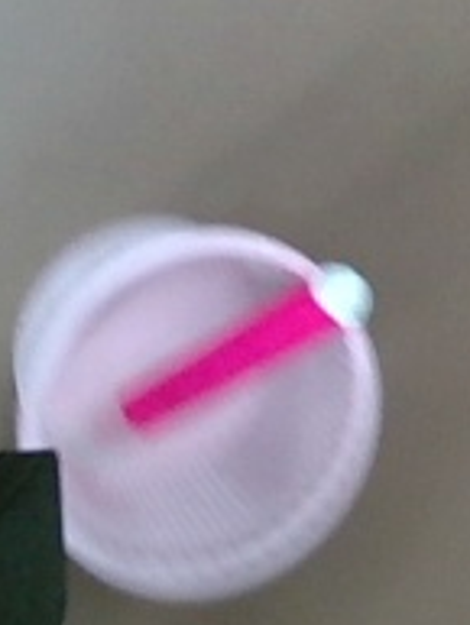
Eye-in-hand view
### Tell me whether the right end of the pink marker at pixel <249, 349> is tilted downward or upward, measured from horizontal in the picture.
up

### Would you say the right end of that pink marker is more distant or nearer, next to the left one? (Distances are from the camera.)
nearer

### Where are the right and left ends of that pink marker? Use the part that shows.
<365, 281> and <125, 420>

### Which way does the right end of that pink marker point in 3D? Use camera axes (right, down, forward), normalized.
(0.65, -0.38, -0.66)

